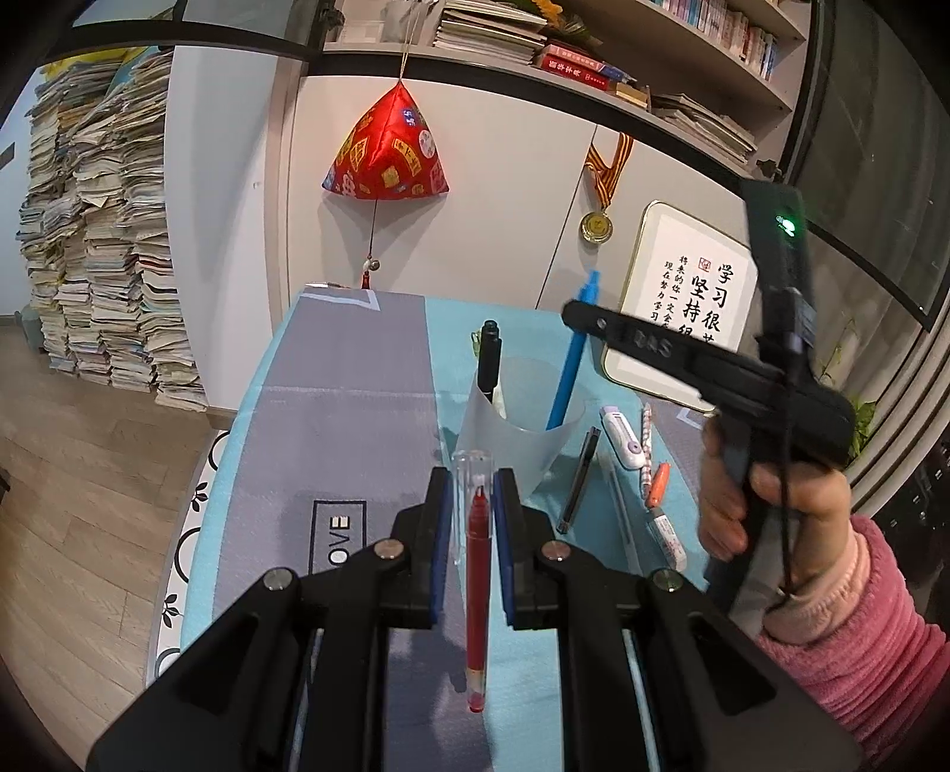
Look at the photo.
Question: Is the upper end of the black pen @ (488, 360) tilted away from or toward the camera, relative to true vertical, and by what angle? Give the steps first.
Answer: Ends: upper (491, 319); lower (486, 402)
Axis, lower to upper (right, down, forward): x=0.02, y=-0.74, z=-0.67
Up: x=0.22, y=-0.73, z=-0.64
Result: toward the camera by 3°

